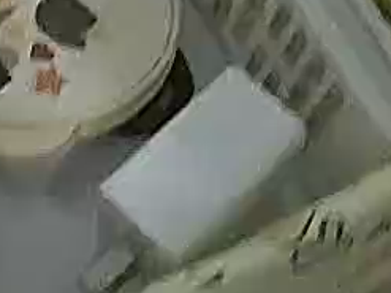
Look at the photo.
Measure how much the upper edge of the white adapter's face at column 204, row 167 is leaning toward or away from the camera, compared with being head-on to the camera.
Away by 22 degrees
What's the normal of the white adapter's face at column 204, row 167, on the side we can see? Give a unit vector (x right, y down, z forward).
x=0.09, y=-0.39, z=-0.91
